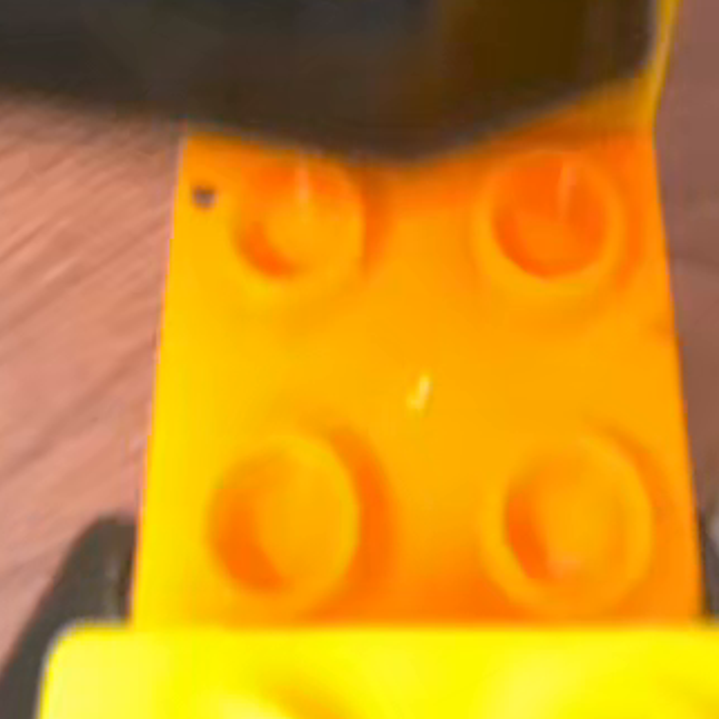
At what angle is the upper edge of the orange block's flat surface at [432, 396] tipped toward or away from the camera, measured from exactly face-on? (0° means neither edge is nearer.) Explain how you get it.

Normal (right, down, forward): (-0.04, -0.34, -0.94)
Result: 18° away.

